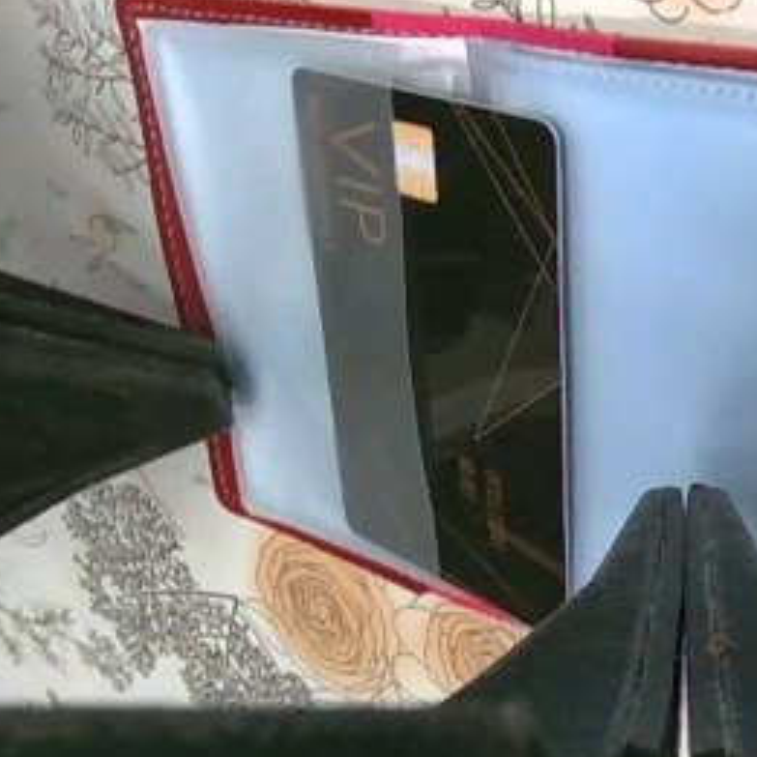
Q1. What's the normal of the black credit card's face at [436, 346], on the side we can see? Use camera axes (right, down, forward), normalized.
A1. x=-0.70, y=0.36, z=-0.61

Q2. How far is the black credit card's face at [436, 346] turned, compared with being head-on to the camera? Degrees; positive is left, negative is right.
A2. 46

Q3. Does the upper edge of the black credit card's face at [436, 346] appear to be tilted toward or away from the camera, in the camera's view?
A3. toward

